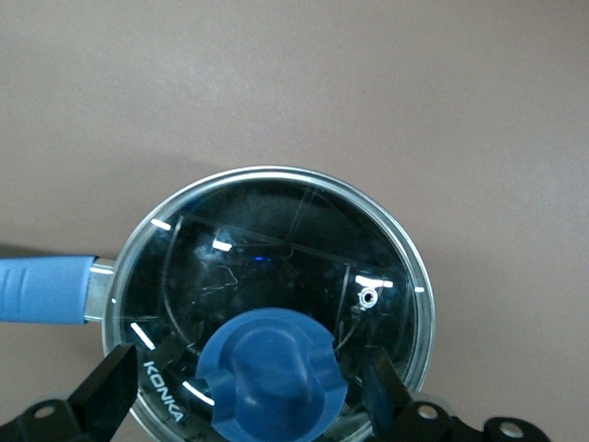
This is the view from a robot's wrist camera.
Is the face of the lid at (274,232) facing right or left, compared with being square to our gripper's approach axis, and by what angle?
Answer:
3° right
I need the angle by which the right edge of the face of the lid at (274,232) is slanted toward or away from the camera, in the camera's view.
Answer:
3° away from the camera
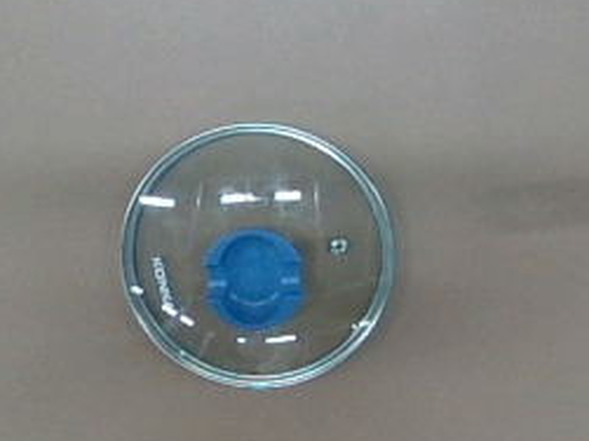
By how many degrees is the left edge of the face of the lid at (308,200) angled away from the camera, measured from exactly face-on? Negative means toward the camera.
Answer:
0
